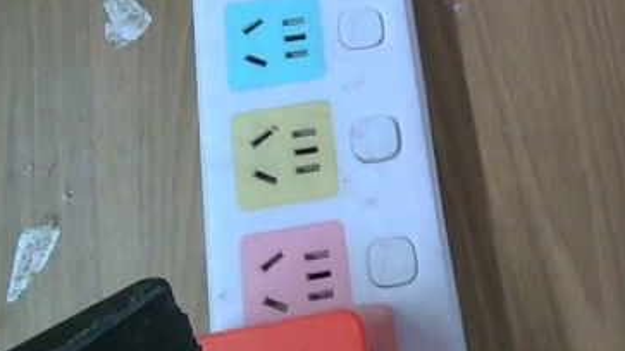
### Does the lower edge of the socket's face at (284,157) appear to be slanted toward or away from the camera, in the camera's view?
toward

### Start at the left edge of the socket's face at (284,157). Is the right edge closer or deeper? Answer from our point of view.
closer

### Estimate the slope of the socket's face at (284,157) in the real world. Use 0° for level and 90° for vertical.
0 deg

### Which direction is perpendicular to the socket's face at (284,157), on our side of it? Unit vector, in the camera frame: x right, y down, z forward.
[-0.19, -0.18, -0.97]

